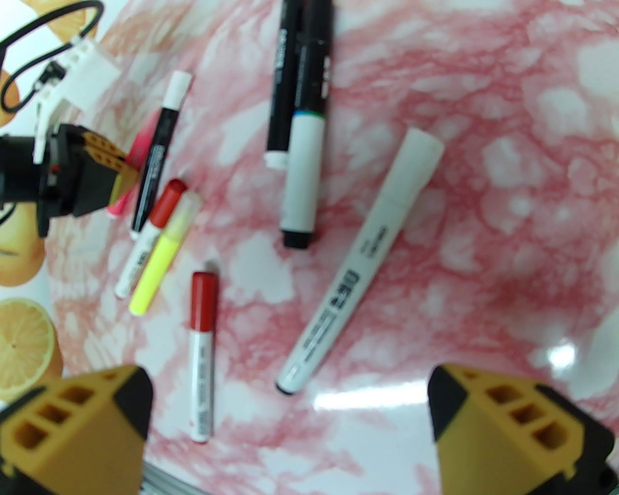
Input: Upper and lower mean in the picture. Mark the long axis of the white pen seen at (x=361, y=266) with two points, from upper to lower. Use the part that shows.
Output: (x=428, y=134) and (x=282, y=392)
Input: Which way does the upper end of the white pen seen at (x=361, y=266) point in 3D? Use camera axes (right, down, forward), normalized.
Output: x=0.44, y=-0.86, z=-0.27
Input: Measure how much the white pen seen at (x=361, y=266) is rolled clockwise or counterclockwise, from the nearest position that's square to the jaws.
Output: Clockwise by 26 degrees.
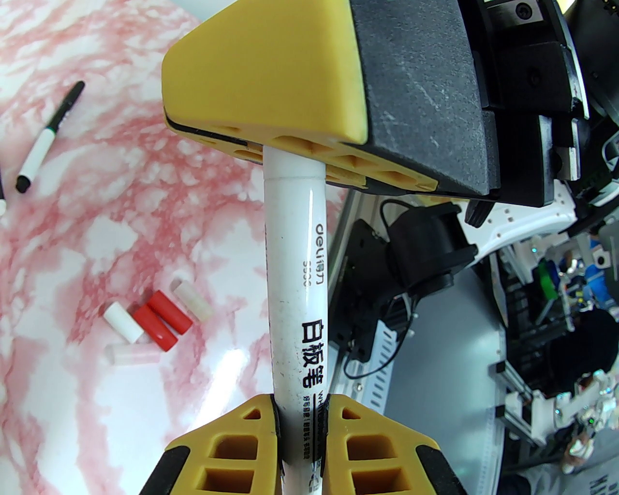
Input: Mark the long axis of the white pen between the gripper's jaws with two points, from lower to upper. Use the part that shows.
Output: (x=302, y=494) and (x=293, y=145)
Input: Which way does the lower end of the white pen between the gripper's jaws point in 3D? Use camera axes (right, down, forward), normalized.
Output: x=0.02, y=1.00, z=0.09
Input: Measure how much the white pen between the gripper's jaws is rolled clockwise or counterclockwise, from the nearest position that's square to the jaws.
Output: Counterclockwise by 2 degrees.
